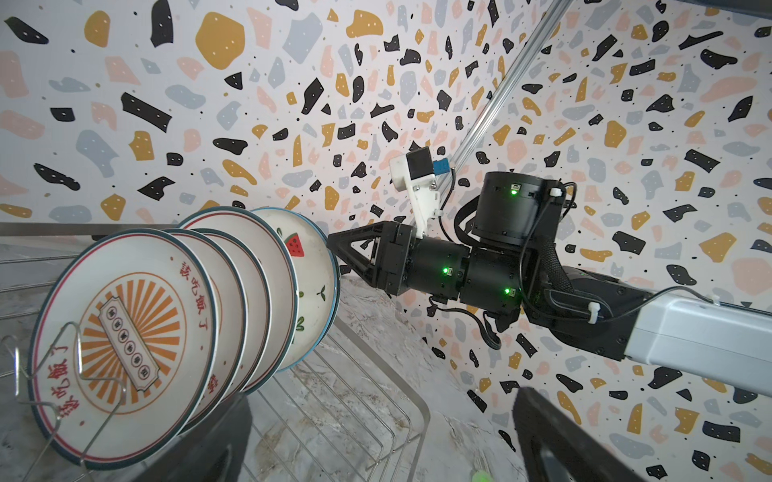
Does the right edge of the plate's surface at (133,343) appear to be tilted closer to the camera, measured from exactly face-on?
yes

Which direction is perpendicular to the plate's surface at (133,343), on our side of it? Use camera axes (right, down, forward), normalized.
(-0.13, -0.24, -0.96)

